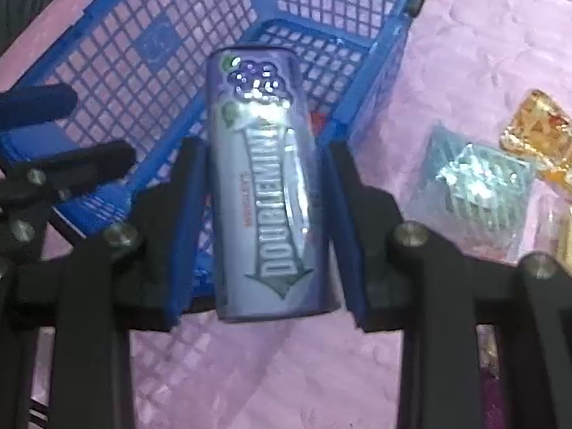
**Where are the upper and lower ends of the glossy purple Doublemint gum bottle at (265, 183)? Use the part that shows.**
(248, 45) and (284, 320)

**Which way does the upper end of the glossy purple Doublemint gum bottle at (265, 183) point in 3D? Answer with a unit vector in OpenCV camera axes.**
x=-0.14, y=-0.96, z=0.22

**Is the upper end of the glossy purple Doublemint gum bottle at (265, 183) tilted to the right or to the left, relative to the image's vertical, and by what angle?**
8° to the left

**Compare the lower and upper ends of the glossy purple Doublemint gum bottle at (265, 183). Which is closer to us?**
the lower end

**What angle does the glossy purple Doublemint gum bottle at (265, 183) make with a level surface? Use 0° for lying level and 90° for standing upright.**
7°

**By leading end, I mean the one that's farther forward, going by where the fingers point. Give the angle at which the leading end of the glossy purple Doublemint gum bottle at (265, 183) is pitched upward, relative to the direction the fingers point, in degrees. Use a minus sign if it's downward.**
39

